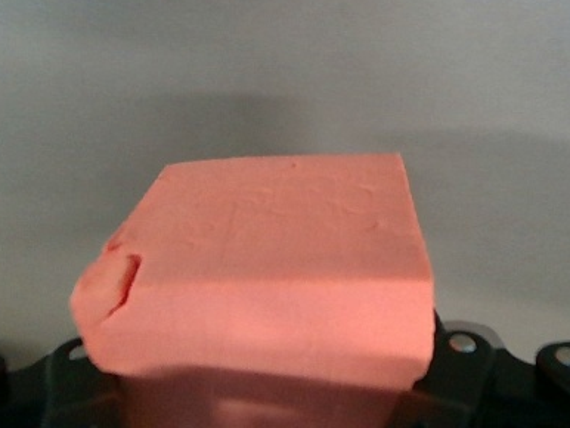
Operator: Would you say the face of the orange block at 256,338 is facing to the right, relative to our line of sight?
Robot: No
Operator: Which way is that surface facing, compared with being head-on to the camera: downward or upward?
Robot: Downward
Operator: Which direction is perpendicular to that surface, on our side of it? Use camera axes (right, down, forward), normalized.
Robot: x=-0.08, y=0.50, z=-0.86
